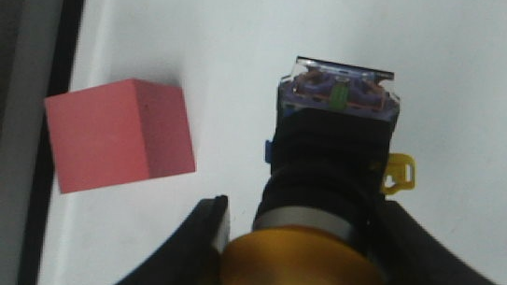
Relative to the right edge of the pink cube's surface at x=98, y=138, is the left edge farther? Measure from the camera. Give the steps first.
Normal (right, down, forward): x=-0.31, y=0.03, z=-0.95
Result: Yes.

